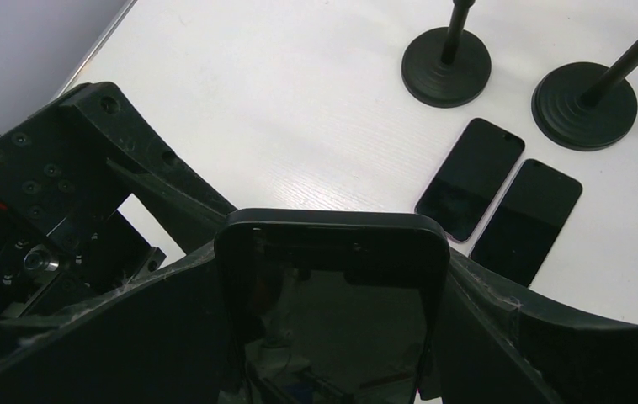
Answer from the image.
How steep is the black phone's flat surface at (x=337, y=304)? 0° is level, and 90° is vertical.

39°

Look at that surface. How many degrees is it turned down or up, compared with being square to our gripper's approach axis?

up by 26°

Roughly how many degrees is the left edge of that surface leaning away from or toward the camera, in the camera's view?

away by 2°

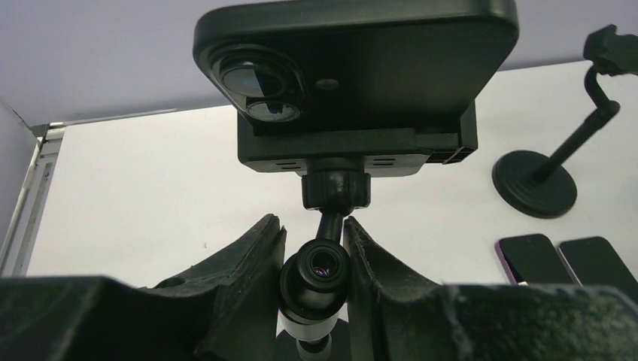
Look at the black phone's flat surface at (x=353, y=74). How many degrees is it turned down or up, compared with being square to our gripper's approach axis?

down by 19°

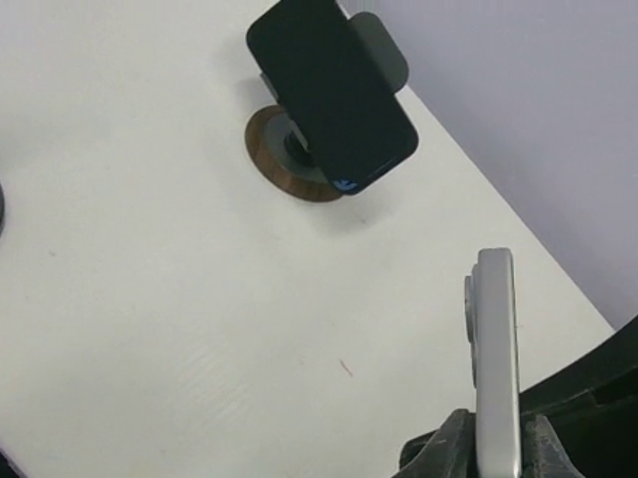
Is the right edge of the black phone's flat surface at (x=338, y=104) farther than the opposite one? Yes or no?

no

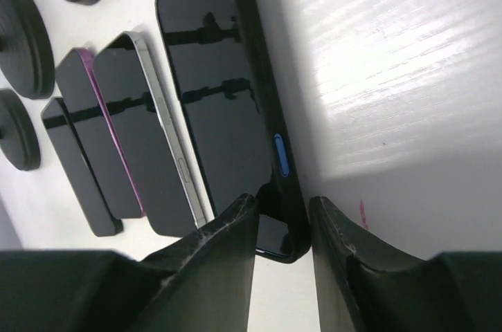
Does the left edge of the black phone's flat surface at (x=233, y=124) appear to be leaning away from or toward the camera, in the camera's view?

away

